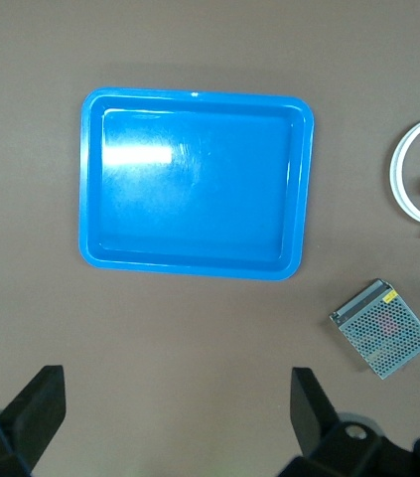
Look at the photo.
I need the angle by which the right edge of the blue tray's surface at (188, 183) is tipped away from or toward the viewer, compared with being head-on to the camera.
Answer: toward by 4 degrees
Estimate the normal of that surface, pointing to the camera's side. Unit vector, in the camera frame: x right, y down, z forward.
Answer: (-0.01, 0.13, -0.99)
